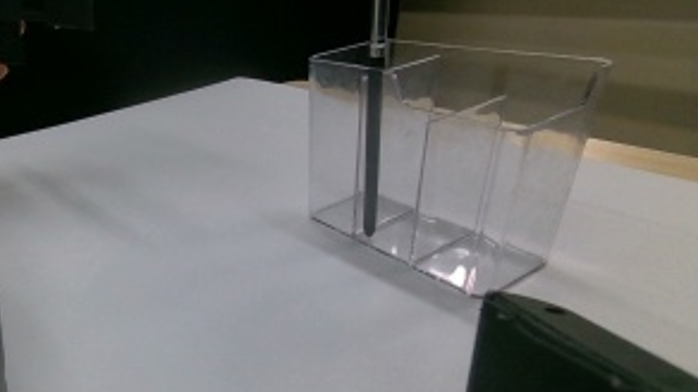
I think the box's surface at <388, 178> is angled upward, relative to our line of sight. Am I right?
no
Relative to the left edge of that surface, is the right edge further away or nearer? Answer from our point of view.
nearer
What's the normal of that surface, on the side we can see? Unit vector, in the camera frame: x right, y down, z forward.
[-0.68, 0.30, -0.67]
